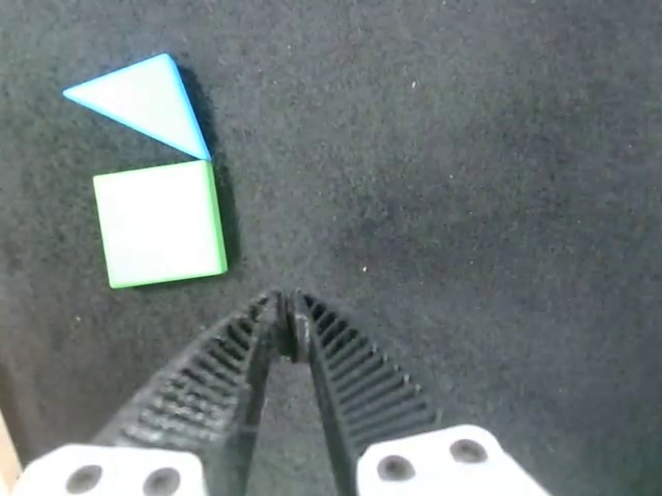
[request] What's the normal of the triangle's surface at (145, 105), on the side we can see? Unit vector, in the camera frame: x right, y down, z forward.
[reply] (0.02, 0.08, -1.00)
